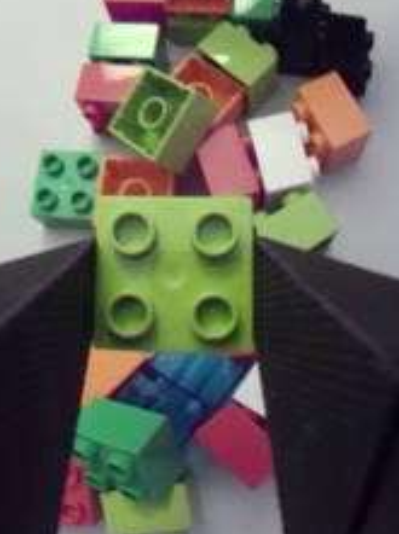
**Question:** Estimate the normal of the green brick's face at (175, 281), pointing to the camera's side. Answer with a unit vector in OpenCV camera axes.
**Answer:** x=0.01, y=0.01, z=-1.00

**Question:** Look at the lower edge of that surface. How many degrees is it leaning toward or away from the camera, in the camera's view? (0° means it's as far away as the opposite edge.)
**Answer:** away by 2°

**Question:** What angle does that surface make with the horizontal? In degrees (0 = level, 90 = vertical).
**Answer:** 12°

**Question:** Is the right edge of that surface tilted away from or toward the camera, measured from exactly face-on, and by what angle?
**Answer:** toward by 2°

